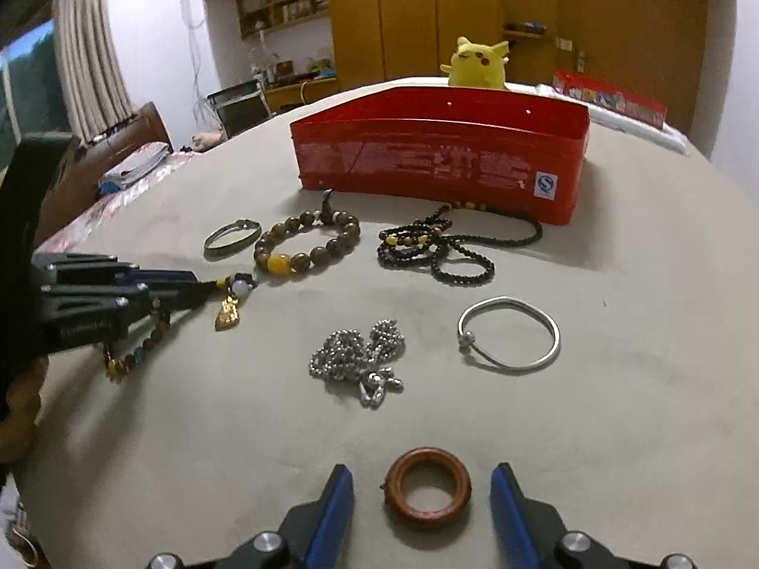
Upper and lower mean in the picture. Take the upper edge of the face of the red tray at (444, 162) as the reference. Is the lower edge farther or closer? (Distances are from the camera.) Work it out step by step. Normal (right, down, forward): [-0.47, 0.57, -0.68]
Result: Farther.
